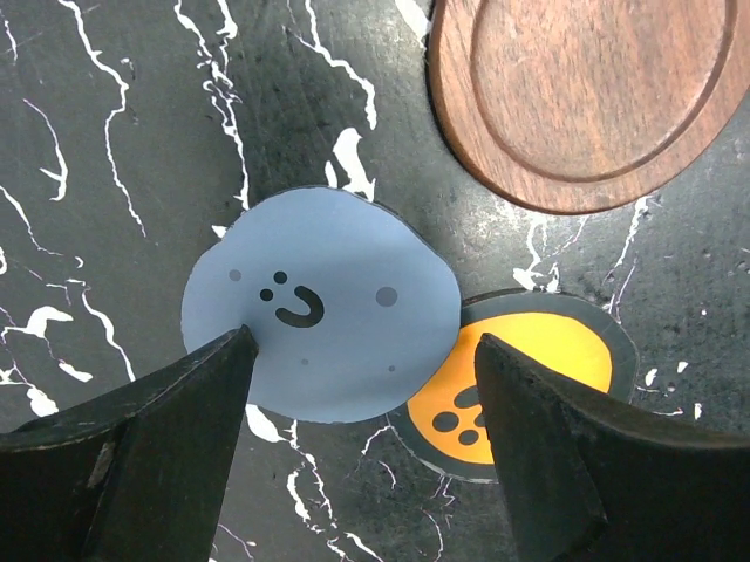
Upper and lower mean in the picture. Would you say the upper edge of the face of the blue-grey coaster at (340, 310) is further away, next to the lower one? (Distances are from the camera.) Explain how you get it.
Normal (right, down, forward): (0.03, 0.40, -0.91)
Result: nope
